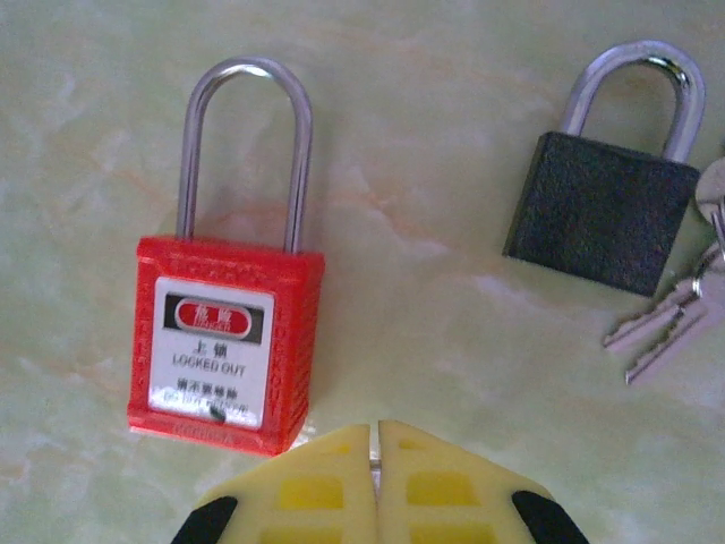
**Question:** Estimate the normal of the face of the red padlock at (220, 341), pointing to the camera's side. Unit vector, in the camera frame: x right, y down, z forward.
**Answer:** x=-0.13, y=0.11, z=-0.99

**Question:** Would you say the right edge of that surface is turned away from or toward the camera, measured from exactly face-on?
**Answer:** toward

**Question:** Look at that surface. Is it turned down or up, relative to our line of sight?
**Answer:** down

